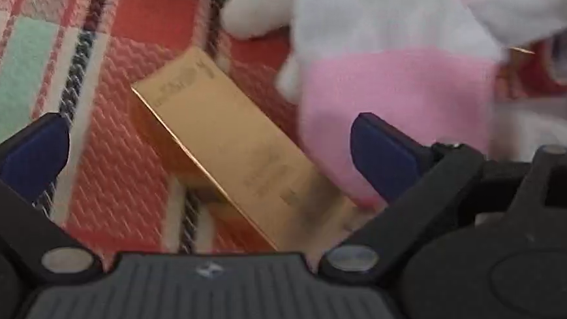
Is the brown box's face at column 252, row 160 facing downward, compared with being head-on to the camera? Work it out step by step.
Normal (right, down, forward): [0.31, -0.32, -0.90]
Result: no
